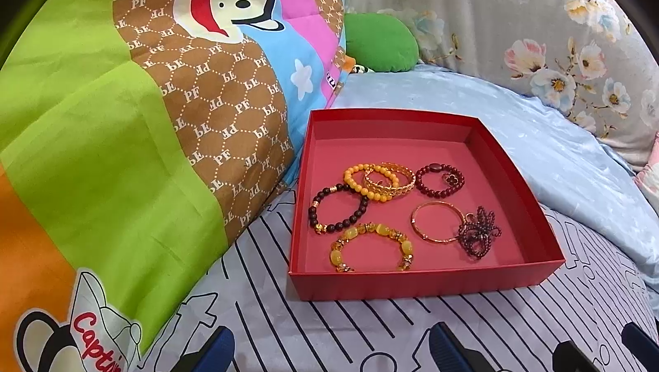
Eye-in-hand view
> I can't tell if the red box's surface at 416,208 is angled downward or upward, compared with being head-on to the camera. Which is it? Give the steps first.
Normal (right, down, forward): x=-0.06, y=-0.74, z=-0.67
Result: Up
